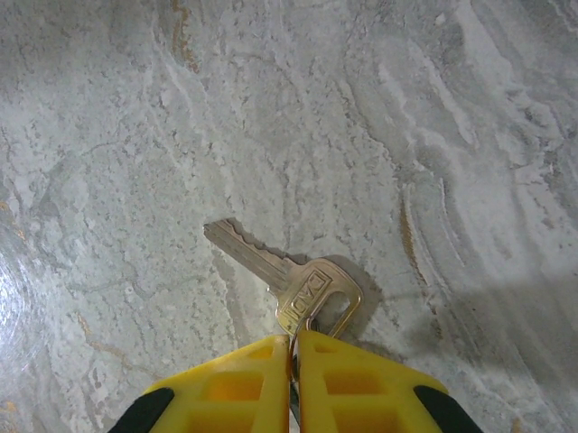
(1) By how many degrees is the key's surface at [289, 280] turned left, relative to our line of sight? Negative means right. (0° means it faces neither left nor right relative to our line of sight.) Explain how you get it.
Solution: Normal (right, down, forward): x=-0.26, y=0.01, z=-0.96
Result: 15
